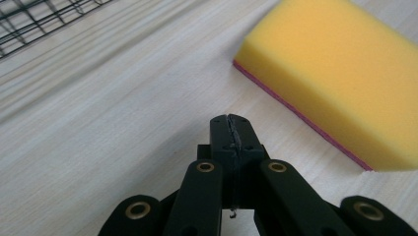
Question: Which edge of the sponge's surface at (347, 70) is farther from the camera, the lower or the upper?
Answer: the upper edge

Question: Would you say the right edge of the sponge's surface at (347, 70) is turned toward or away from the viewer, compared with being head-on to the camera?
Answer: away from the viewer

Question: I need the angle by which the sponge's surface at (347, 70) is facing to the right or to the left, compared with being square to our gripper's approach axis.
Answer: to the right by 8°

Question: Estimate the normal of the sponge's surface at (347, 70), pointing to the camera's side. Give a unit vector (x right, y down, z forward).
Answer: x=0.11, y=-0.27, z=-0.96

